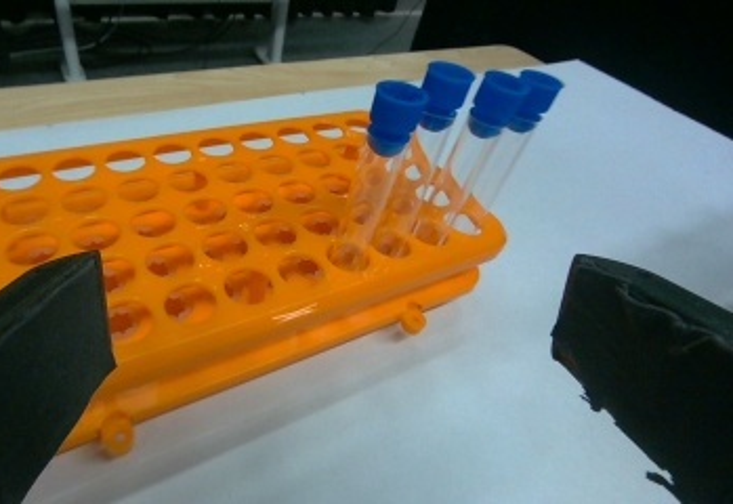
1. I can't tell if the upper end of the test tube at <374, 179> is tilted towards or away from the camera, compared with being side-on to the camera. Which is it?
Towards.
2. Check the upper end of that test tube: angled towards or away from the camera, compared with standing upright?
Towards.
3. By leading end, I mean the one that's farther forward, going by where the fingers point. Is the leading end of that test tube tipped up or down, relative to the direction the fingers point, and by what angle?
Down by 54 degrees.
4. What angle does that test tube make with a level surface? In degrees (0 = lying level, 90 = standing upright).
82 degrees.
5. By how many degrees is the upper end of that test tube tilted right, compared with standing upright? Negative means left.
-1
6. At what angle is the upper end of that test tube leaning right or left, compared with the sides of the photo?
Right by 18 degrees.
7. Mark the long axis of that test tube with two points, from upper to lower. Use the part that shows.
<406, 83> and <344, 268>
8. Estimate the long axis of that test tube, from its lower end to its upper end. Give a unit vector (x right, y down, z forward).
[0.22, -0.60, -0.77]
